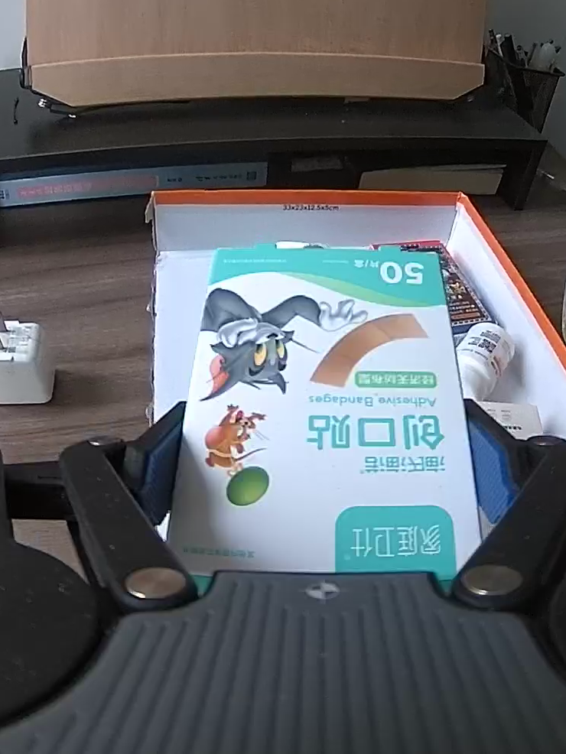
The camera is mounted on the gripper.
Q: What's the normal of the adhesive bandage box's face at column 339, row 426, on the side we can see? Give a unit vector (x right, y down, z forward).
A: (-0.03, -0.54, -0.84)
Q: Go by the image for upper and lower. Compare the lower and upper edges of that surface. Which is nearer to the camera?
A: lower
